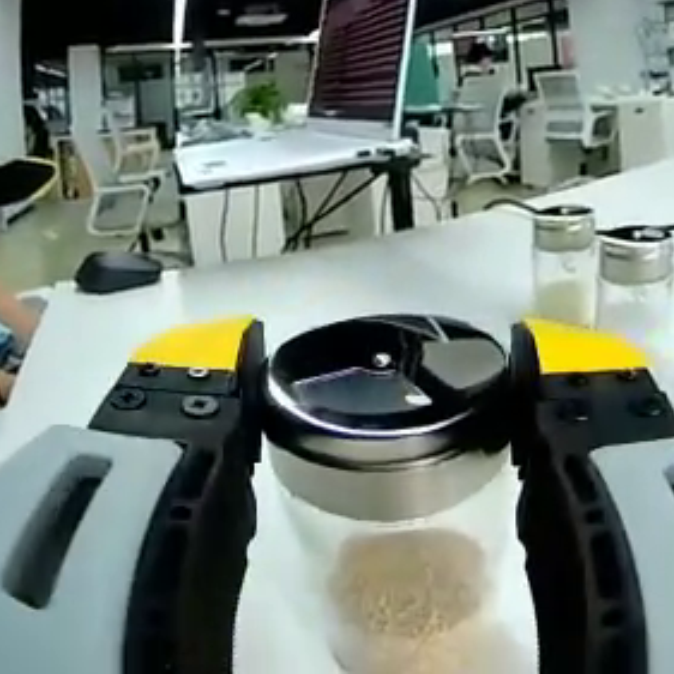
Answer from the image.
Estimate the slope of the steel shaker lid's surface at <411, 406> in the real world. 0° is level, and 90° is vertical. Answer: 10 deg
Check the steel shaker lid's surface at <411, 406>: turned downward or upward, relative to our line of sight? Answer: Up
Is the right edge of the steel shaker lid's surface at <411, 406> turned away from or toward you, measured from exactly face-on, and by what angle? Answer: 2 deg toward
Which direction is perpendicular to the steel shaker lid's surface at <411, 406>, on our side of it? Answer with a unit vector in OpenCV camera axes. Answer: x=-0.08, y=-0.80, z=-0.59
